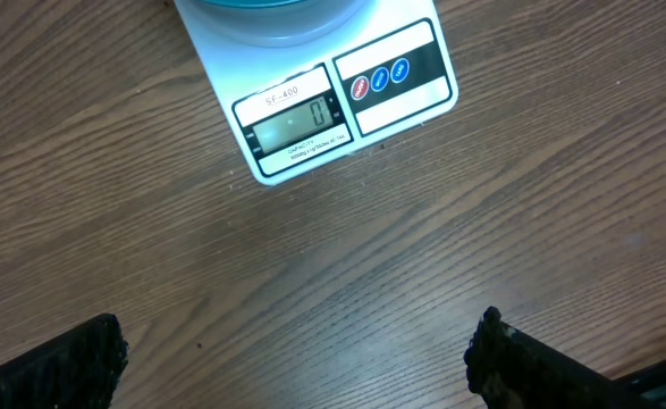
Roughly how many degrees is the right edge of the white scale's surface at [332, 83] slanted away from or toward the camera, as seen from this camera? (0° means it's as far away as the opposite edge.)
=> 7° away
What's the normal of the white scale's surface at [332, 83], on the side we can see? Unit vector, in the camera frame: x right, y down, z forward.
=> (0.12, 0.27, -0.96)
